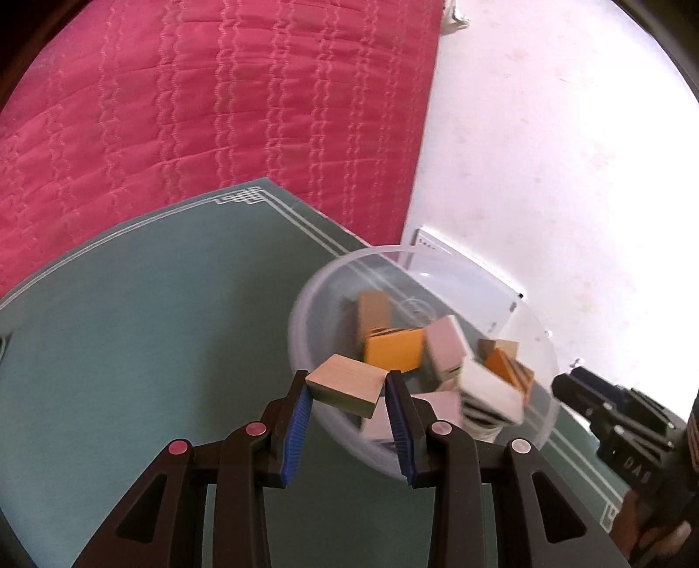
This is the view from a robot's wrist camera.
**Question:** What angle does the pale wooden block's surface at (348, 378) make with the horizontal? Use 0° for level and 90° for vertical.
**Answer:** 21 degrees

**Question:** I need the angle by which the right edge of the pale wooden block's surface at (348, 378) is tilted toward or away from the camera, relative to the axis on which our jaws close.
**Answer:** 6 degrees away

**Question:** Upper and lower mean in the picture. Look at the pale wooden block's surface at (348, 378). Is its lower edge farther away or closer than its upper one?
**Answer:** closer

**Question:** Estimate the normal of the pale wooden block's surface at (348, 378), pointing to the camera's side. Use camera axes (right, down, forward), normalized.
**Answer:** x=0.11, y=-0.94, z=-0.33

